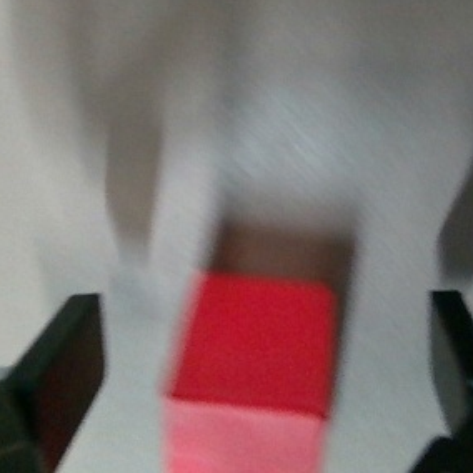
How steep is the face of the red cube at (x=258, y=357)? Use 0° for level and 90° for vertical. 87°
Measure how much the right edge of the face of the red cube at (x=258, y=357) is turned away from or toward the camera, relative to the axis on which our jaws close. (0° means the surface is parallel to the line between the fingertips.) away by 5°
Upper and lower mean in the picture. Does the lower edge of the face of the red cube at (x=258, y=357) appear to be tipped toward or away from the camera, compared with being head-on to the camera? toward
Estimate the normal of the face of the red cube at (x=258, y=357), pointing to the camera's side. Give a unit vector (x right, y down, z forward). x=0.01, y=-0.79, z=-0.61
